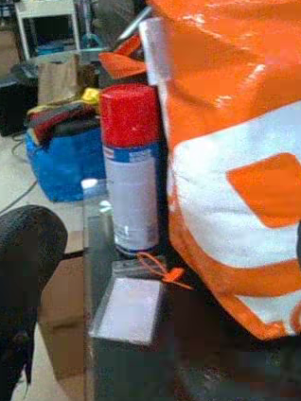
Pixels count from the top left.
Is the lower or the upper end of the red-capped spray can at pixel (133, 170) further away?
The lower end.
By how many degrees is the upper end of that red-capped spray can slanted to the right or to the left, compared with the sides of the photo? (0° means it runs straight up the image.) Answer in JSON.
{"direction": "left", "degrees": 2}
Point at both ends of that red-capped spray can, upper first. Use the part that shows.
(129, 83) and (137, 254)
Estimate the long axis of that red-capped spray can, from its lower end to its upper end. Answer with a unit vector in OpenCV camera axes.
(-0.02, -0.86, -0.51)
